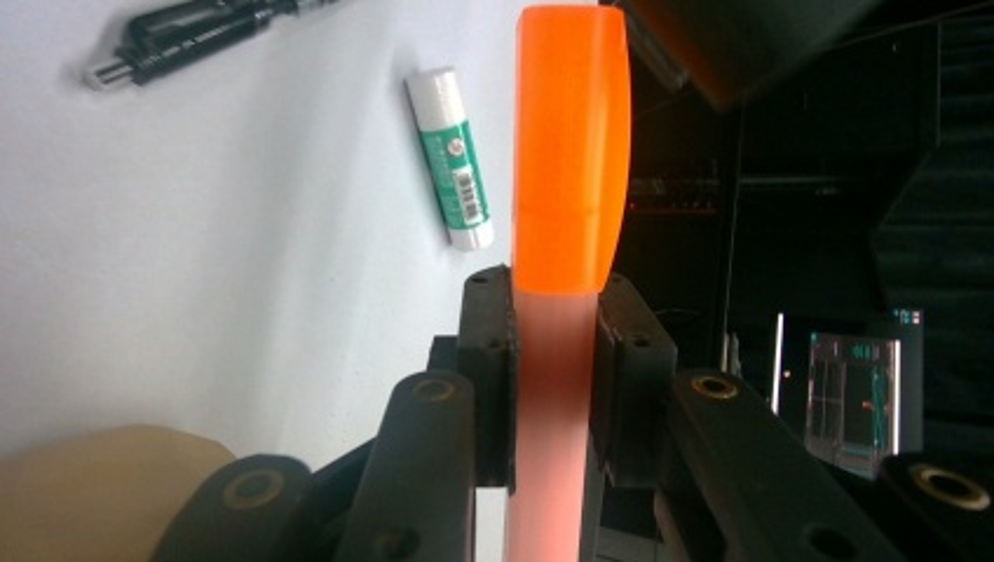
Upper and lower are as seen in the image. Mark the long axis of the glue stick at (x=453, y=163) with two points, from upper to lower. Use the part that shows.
(x=429, y=71) and (x=476, y=249)

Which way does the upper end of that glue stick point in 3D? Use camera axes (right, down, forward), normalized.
x=-0.21, y=-0.84, z=-0.51

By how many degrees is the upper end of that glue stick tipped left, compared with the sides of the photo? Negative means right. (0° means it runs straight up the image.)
15

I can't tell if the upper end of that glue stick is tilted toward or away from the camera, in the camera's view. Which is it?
toward

